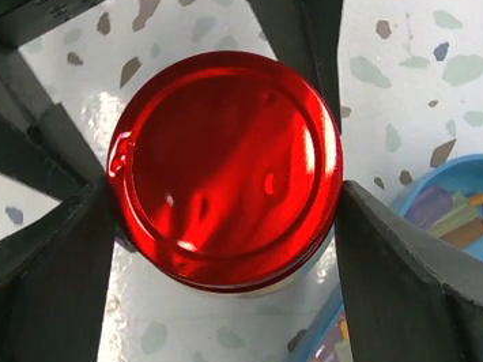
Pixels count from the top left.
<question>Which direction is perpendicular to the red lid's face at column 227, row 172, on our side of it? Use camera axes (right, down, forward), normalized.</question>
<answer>x=-0.07, y=-0.17, z=-0.98</answer>
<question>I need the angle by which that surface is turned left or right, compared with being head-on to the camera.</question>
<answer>6 deg left</answer>
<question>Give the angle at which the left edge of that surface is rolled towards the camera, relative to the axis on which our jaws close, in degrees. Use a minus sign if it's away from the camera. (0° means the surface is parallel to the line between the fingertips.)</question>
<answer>-5</answer>
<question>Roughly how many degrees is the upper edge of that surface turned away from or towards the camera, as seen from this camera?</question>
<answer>11 deg away from the camera</answer>
